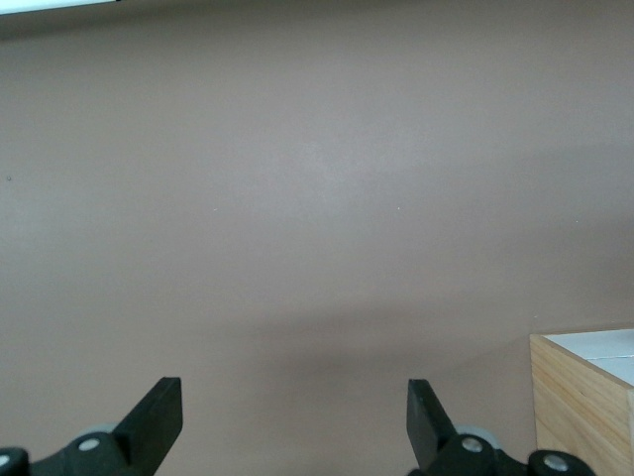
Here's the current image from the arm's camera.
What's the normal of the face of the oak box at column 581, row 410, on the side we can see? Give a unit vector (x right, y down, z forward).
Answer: (-0.99, 0.07, 0.09)
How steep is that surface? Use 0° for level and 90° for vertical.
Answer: 89 degrees.
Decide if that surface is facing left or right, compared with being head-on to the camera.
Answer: Left.
